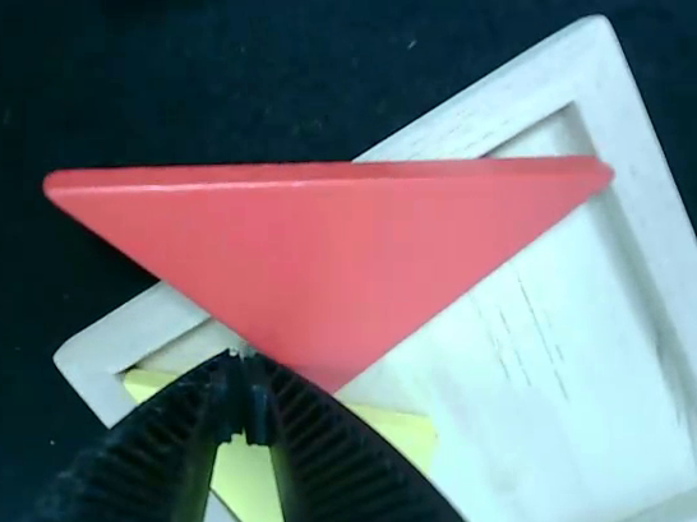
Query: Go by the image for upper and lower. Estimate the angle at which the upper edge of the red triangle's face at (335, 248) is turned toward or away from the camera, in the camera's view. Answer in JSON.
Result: {"direction": "toward", "degrees": 26}
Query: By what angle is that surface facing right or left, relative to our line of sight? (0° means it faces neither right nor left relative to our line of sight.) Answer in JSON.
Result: {"direction": "right", "degrees": 7}
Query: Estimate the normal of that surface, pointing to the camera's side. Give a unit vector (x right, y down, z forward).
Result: x=0.13, y=0.46, z=-0.88
